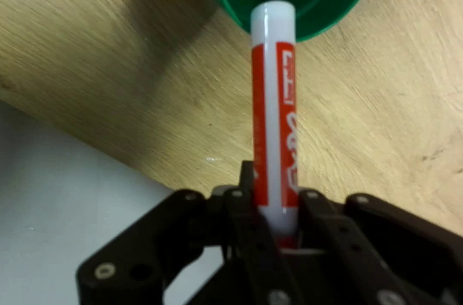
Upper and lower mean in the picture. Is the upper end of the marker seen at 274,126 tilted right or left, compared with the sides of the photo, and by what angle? 1° left
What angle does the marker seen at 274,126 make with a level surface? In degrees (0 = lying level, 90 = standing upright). 38°
